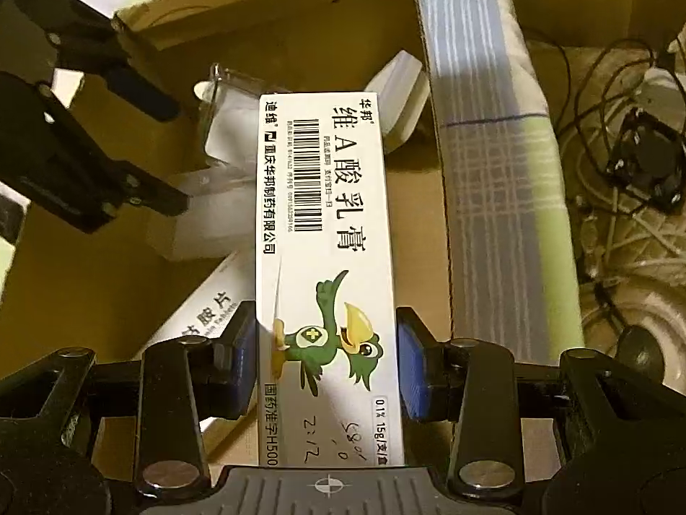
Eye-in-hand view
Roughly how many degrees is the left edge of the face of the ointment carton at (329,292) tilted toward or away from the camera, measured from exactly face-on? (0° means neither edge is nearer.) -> 1 degree away from the camera
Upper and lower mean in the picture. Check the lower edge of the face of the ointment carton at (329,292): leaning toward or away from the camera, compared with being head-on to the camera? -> Toward the camera
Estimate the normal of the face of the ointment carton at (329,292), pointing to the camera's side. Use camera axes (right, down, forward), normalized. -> [0.01, -0.29, -0.96]
